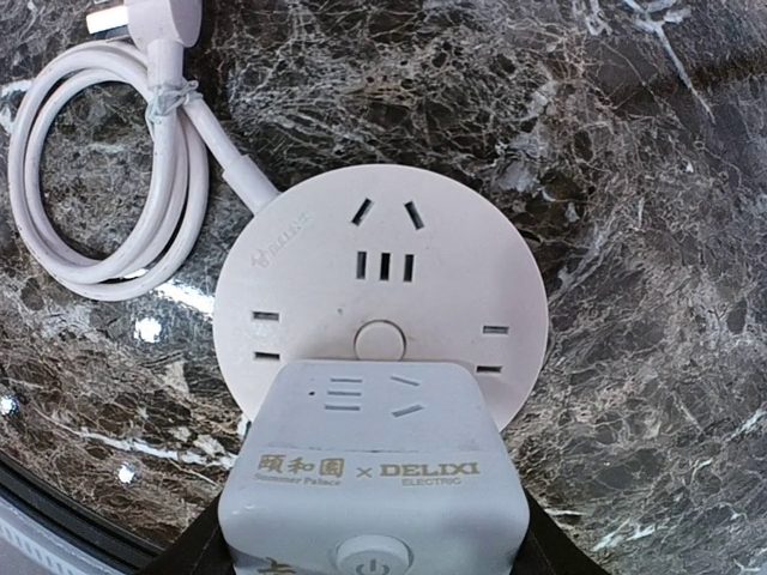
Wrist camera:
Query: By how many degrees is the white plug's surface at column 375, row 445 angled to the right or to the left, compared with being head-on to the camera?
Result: to the right by 4 degrees
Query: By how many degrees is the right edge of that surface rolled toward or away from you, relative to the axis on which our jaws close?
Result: away from me by 3 degrees
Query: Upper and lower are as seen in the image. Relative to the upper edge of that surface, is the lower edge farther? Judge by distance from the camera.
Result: nope
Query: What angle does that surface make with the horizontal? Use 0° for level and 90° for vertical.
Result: 88 degrees
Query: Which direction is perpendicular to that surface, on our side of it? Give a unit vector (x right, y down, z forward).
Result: x=0.05, y=-0.96, z=-0.29
